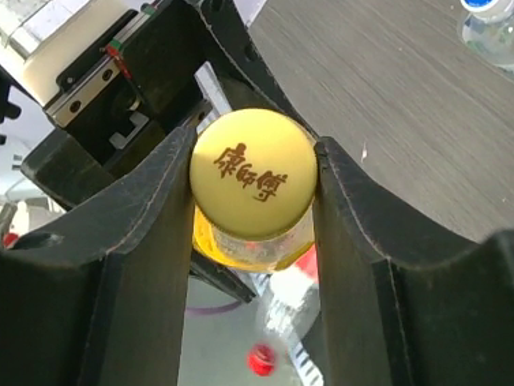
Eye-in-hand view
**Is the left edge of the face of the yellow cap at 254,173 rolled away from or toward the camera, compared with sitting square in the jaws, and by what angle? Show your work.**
Normal (right, down, forward): x=-0.03, y=0.01, z=-1.00
Line between the fingertips: x=1.00, y=0.01, z=-0.01
Result: 1 degree away

